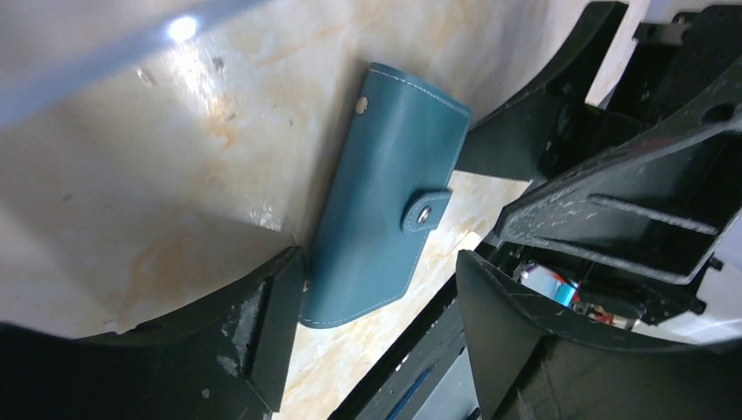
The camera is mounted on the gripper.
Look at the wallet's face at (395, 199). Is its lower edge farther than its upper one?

yep

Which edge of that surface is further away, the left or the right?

right

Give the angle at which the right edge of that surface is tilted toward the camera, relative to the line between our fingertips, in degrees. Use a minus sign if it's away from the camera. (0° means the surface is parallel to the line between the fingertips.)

-47

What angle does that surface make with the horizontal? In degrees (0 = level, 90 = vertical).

1°

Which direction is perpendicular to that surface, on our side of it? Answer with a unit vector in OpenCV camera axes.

x=0.72, y=0.40, z=-0.56

